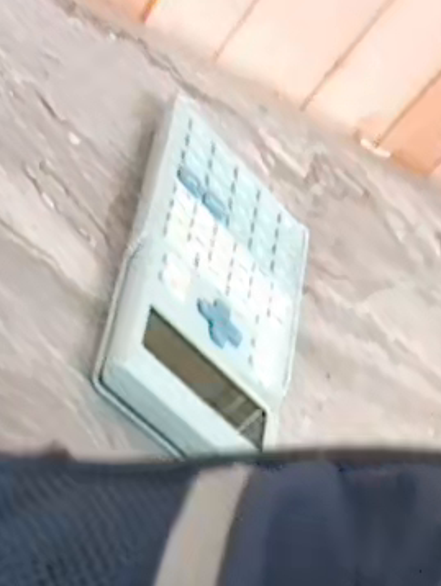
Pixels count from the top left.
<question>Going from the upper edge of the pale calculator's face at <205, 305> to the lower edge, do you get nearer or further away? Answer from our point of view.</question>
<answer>Nearer</answer>
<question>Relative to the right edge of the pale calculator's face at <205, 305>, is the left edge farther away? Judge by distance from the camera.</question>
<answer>No</answer>
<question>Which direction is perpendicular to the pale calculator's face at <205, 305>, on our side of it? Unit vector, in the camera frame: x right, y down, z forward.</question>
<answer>(0.66, -0.57, -0.50)</answer>
